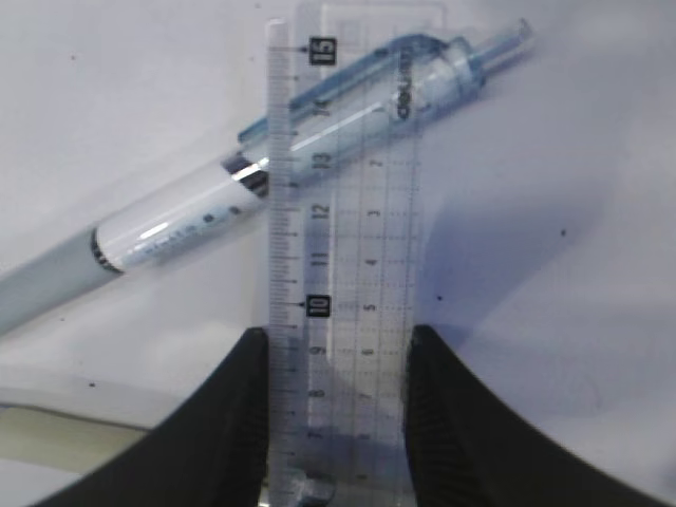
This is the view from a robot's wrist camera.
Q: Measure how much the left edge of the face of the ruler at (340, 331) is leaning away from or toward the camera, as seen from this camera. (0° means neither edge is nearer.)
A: toward by 4°
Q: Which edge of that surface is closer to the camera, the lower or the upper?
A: upper
